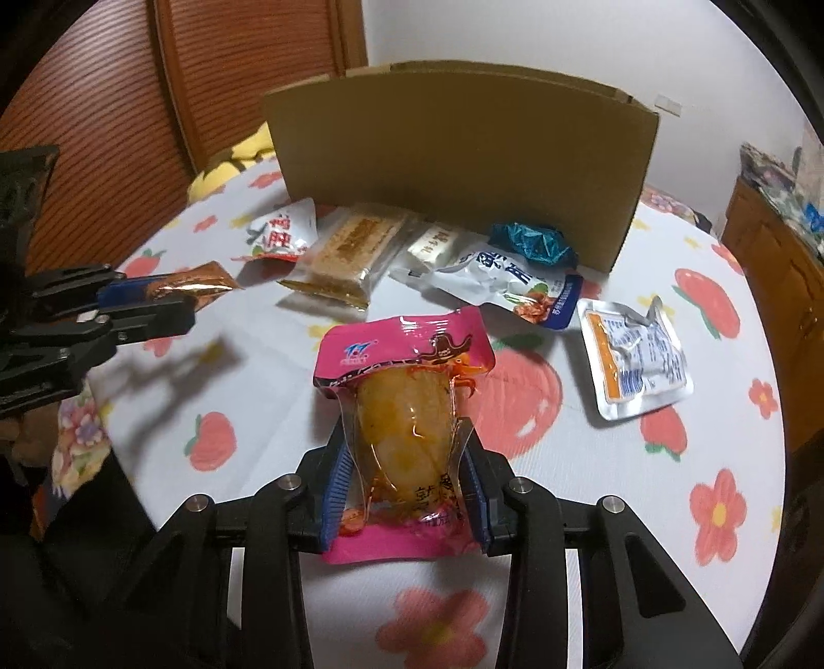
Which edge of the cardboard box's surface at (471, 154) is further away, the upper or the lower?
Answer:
the lower edge
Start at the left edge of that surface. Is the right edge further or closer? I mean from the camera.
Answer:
closer
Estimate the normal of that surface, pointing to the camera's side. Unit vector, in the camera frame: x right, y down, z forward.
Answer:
[-0.45, 0.74, -0.50]
